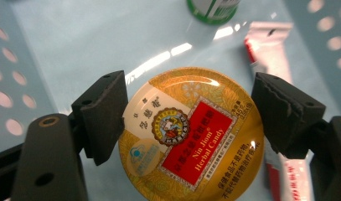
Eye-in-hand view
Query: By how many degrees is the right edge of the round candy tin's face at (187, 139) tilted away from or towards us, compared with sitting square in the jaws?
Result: 0°
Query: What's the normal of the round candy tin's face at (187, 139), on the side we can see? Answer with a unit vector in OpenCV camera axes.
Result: x=-0.04, y=-0.08, z=-1.00
